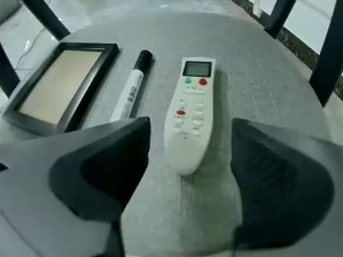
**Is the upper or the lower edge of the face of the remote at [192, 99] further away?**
The upper edge

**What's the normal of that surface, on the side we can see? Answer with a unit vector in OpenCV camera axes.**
[-0.14, -0.47, -0.87]

